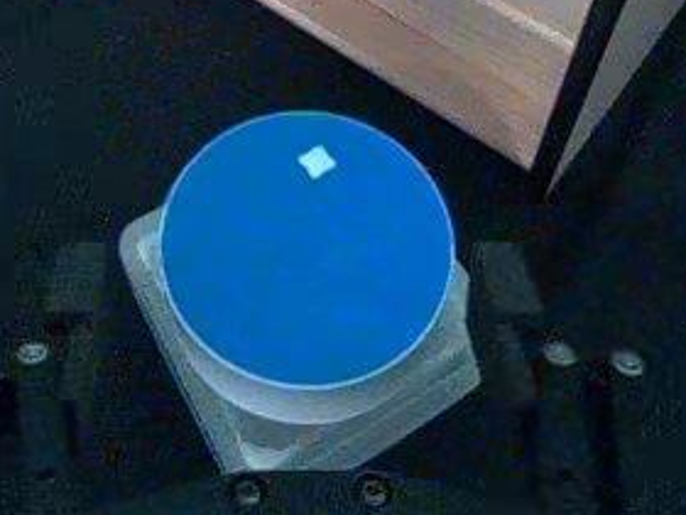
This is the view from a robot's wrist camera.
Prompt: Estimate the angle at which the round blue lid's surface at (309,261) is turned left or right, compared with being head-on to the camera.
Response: 1° right

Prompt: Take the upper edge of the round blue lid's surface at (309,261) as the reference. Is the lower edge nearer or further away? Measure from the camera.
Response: Nearer

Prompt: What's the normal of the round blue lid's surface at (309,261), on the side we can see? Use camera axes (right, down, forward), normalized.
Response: (0.04, -0.39, -0.92)

